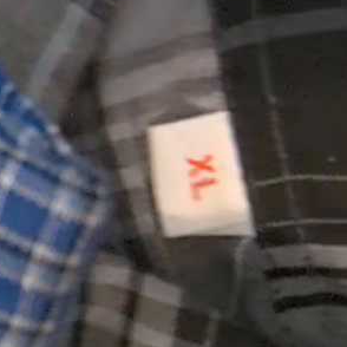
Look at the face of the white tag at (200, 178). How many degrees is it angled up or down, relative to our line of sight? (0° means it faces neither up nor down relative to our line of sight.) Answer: down by 8 degrees
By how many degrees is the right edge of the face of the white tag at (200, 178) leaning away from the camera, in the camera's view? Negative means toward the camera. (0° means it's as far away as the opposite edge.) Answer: -2
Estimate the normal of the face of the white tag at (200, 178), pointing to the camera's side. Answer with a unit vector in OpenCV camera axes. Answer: [-0.07, 0.14, -0.99]
